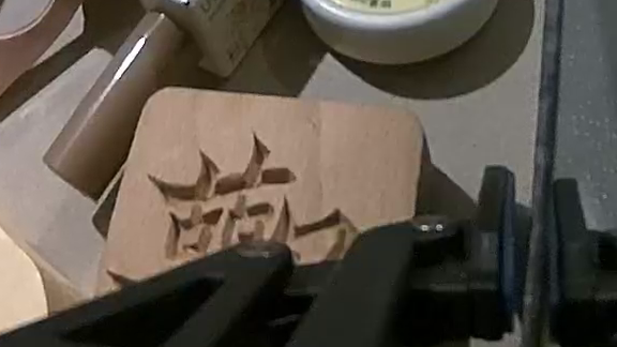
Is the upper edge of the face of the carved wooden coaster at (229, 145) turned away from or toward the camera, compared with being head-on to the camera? away
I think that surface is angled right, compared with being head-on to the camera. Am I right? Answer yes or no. no
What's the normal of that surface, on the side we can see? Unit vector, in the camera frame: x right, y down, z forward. (-0.22, -0.42, -0.88)
